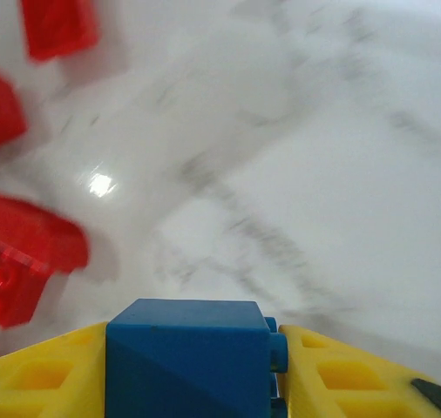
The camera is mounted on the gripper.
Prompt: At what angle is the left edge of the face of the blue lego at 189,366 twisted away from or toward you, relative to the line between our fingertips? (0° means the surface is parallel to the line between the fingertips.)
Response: Away from me by 4 degrees

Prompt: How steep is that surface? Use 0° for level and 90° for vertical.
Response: 8 degrees

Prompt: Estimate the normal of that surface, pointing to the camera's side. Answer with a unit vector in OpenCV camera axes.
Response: x=-0.01, y=-0.04, z=-1.00

